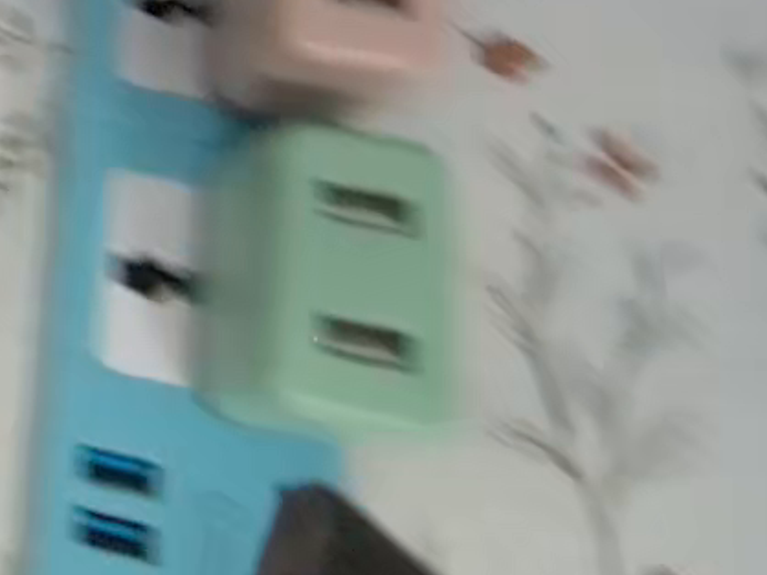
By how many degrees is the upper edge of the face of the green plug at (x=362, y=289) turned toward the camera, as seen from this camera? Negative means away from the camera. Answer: -7
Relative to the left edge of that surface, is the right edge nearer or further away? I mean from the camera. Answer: Further away.
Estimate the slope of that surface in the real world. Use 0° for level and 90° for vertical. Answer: 1 deg.
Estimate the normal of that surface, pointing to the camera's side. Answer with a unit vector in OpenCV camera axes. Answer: x=0.38, y=-0.11, z=-0.92
